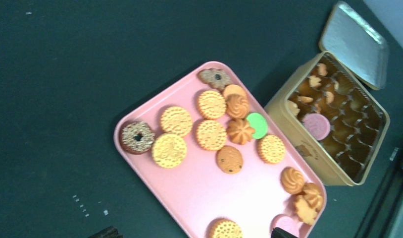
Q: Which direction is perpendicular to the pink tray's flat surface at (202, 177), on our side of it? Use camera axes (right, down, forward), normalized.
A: [0.34, -0.22, -0.91]
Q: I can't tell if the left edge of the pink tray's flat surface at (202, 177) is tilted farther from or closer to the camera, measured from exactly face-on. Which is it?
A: Closer
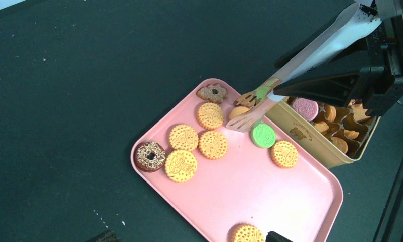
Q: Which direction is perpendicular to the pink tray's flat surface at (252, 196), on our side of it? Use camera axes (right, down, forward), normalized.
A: [0.26, -0.39, -0.88]
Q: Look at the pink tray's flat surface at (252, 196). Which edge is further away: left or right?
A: Right
